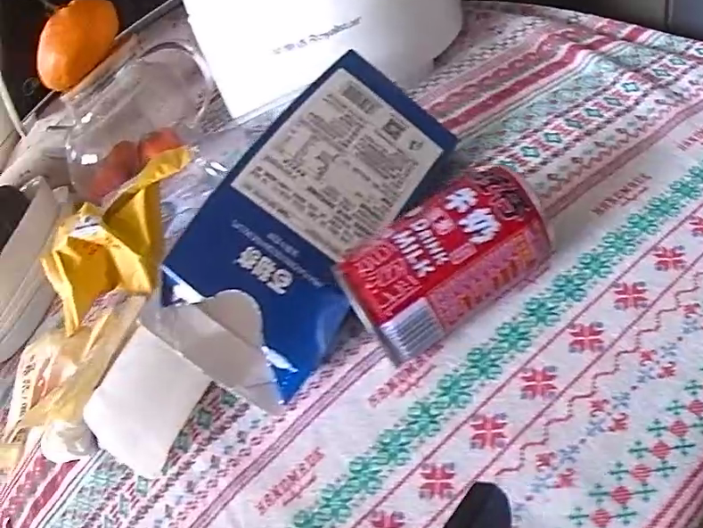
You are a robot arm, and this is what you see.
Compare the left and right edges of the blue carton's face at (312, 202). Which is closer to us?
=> Left
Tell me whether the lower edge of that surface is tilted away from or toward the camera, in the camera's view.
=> Toward
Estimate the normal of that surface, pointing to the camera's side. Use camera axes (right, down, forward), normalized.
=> (0.25, -0.36, -0.90)
